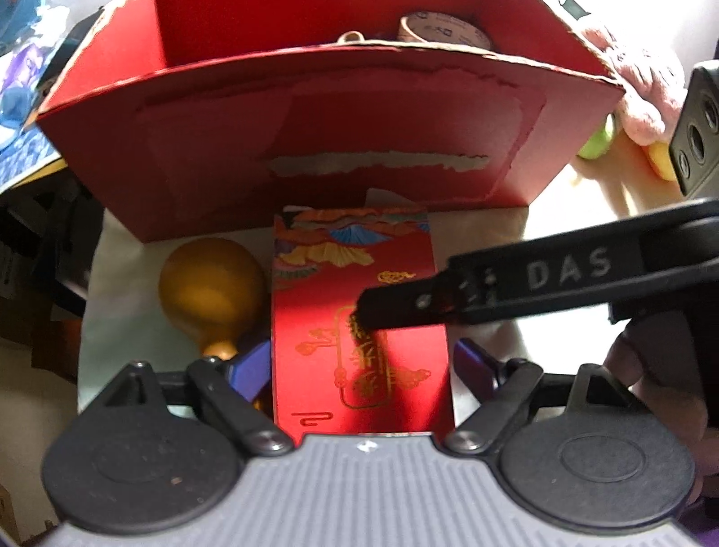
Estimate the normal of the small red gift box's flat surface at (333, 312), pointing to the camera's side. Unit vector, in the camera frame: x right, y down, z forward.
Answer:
(0.07, -0.31, -0.95)
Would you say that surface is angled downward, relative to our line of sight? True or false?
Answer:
false
